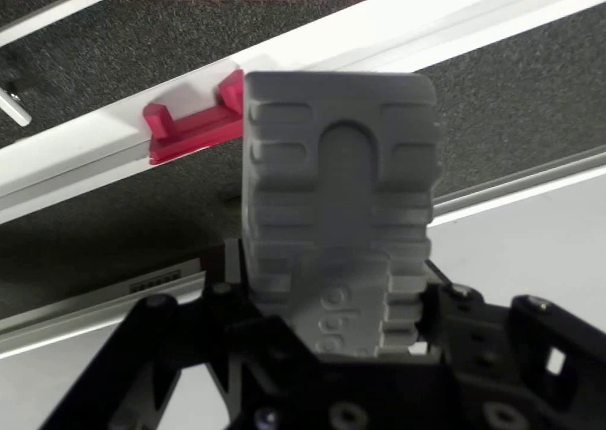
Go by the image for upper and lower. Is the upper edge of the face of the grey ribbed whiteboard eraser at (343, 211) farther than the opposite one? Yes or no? No
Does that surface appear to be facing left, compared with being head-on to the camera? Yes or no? No
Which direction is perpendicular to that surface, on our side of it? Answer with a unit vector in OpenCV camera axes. x=0.20, y=0.18, z=-0.96
